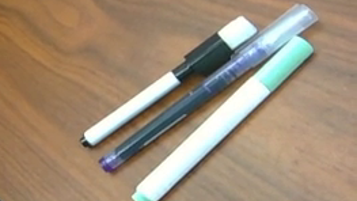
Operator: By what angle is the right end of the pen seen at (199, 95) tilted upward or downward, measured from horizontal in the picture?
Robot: 37 deg up
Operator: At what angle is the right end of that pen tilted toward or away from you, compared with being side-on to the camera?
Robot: 1 deg toward
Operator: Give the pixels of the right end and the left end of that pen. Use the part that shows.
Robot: (311, 10) and (103, 168)
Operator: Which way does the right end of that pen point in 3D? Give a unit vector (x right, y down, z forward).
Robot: [0.77, -0.64, -0.05]
